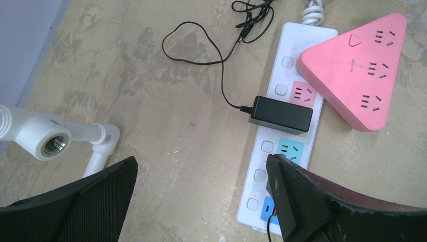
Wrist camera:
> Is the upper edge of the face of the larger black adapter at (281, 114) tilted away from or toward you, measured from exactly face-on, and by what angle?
6 degrees away from me
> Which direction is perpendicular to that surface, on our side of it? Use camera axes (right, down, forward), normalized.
(-0.16, -0.08, -0.98)
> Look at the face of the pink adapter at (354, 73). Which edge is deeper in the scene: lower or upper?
The upper edge
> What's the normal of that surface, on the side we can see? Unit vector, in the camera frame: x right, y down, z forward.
(-0.13, -0.08, -0.99)
